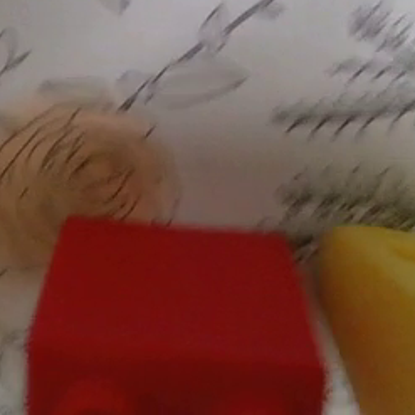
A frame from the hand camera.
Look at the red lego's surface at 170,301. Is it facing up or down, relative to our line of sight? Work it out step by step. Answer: Normal (right, down, forward): (0.08, -0.88, -0.46)
Result: up
